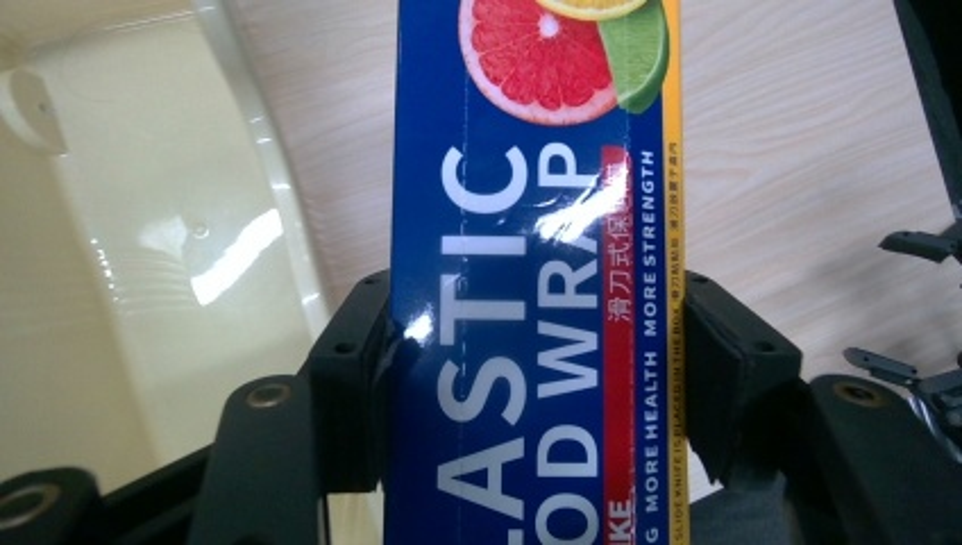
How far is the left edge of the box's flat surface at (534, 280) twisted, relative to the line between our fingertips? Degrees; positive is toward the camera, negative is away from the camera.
2
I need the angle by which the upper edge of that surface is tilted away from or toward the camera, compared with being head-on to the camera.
Away by 6°.
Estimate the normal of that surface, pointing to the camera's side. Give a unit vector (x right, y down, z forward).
(0.03, -0.11, -0.99)
